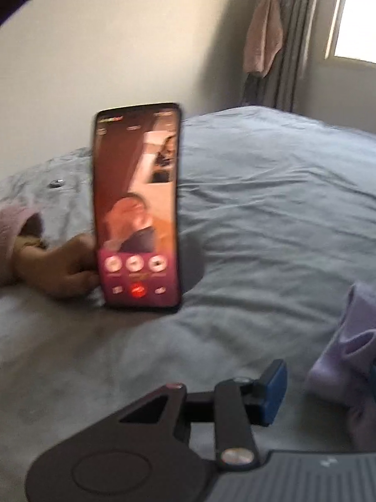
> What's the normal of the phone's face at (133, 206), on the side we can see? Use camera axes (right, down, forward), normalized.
(-0.17, 0.29, -0.94)
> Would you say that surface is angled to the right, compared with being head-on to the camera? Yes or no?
no
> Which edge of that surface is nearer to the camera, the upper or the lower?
upper
